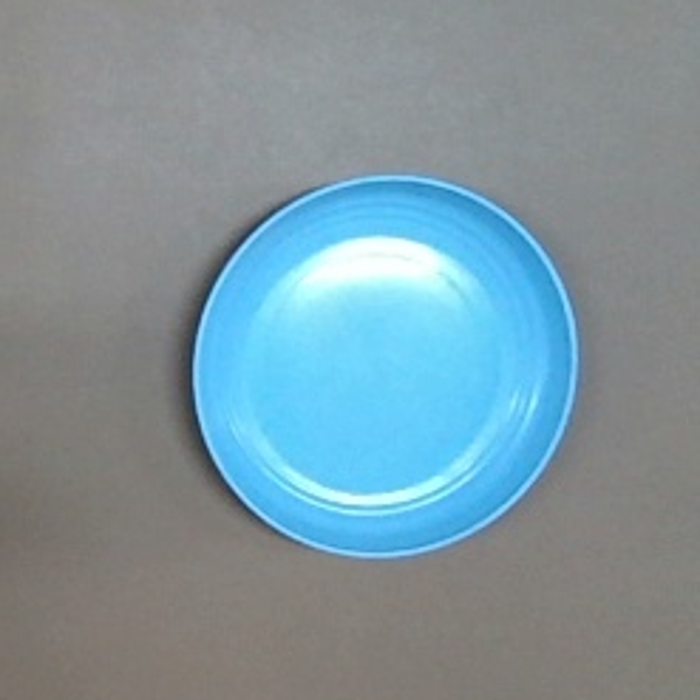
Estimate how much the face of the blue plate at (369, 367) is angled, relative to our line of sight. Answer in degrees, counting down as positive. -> 8
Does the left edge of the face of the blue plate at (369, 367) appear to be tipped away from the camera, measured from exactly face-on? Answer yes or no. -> No.
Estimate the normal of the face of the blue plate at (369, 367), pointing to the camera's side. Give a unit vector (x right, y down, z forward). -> (0.22, 0.13, -0.97)
